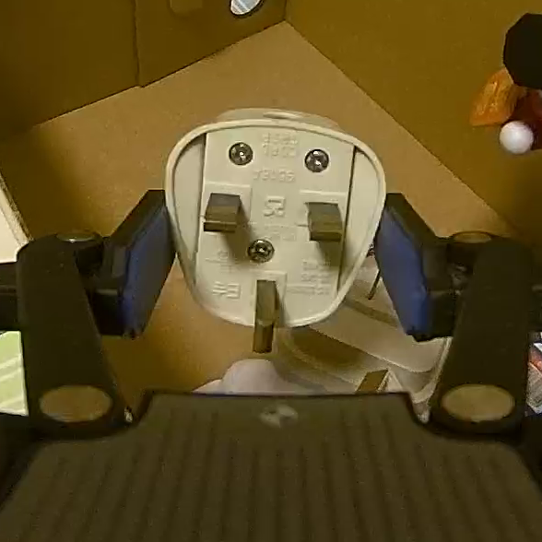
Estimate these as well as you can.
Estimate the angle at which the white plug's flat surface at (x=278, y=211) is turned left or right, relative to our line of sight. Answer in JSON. {"direction": "right", "degrees": 1}
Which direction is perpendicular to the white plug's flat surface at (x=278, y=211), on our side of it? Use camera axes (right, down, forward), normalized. [0.00, 0.19, -0.98]
